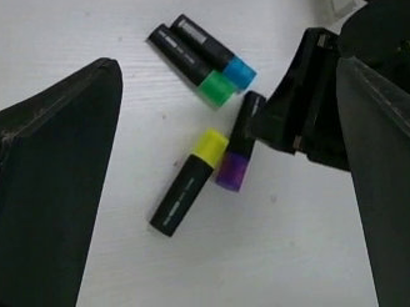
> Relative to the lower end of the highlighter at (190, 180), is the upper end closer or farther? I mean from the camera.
farther
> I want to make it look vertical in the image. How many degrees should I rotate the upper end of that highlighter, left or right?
turn it 31° left
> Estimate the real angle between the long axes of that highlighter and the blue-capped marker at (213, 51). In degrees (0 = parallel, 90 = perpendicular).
86°
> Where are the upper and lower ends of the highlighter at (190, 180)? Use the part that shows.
(219, 132) and (159, 231)
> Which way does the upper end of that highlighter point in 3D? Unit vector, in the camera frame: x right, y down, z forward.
x=0.50, y=-0.81, z=0.29
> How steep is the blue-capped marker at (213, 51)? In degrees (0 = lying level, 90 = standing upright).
1°
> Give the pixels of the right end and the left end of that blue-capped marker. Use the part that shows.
(250, 83) and (176, 20)
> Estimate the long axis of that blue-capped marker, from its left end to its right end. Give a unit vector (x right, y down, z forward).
x=0.76, y=0.62, z=0.17
